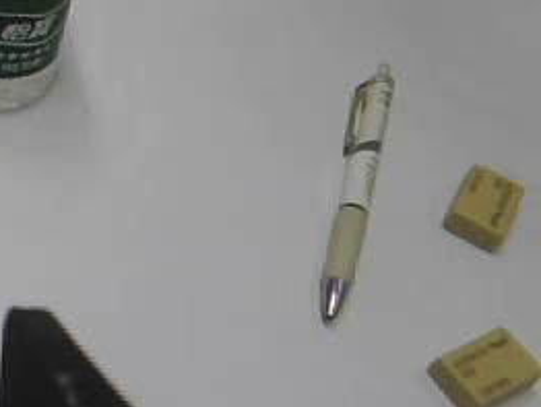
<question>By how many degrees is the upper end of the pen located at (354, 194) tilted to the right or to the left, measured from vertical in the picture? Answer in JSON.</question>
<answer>{"direction": "right", "degrees": 11}</answer>
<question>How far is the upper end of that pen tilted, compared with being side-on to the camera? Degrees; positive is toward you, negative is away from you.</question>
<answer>-43</answer>
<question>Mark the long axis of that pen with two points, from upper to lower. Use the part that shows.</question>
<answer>(380, 64) and (329, 324)</answer>
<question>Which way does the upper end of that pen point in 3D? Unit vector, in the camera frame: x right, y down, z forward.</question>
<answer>(0.19, -0.74, 0.65)</answer>
